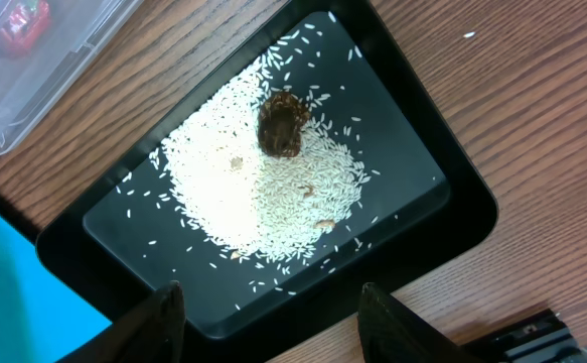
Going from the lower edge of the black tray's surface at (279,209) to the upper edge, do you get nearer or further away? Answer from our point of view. Nearer.
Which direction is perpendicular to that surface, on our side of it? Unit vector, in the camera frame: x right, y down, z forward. (0.02, 0.38, -0.92)
